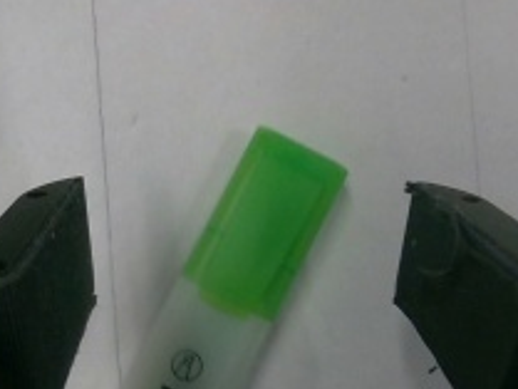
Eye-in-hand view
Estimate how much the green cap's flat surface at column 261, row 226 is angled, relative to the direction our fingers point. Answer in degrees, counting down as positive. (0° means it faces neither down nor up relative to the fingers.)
-19

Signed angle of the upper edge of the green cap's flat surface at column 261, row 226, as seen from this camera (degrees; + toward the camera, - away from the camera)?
-6

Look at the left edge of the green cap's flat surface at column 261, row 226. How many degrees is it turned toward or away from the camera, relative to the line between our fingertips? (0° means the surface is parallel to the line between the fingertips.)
away from the camera by 3 degrees

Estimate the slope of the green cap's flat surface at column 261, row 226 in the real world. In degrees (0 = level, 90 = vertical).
1 degree

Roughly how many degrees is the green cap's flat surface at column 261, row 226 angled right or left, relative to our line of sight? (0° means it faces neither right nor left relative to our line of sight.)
right by 2 degrees

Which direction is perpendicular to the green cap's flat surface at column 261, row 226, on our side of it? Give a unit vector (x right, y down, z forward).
[0.03, -0.16, -0.99]

